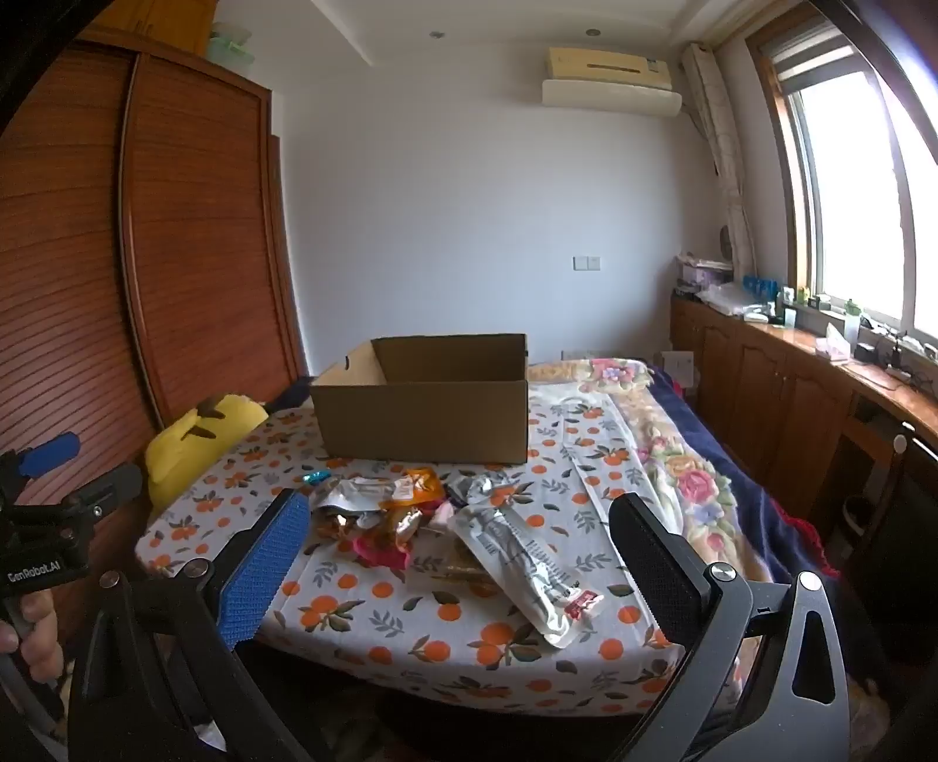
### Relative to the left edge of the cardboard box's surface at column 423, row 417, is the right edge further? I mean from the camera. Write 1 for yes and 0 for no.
0

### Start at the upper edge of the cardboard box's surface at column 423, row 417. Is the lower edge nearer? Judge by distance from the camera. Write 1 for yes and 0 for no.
0

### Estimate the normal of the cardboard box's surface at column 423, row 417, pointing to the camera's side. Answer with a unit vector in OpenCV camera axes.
x=-0.13, y=0.41, z=-0.90

